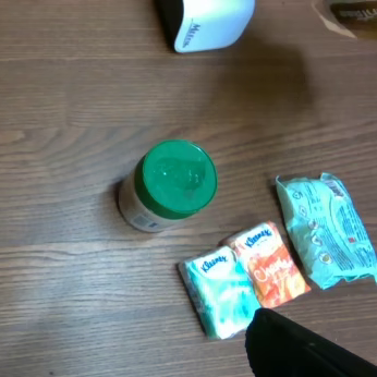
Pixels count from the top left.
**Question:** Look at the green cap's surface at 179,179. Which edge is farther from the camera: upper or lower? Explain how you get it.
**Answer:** Normal (right, down, forward): (0.41, -0.29, -0.87)
Result: the upper edge

